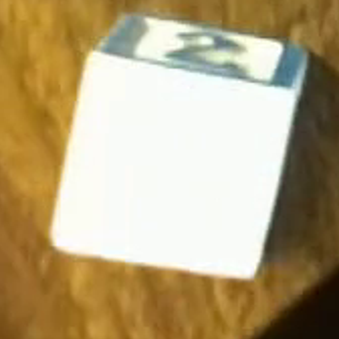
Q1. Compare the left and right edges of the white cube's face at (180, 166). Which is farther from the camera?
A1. left

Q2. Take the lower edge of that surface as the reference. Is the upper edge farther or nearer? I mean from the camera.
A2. nearer

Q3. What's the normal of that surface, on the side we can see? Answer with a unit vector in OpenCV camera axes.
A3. [-0.15, 0.30, -0.94]

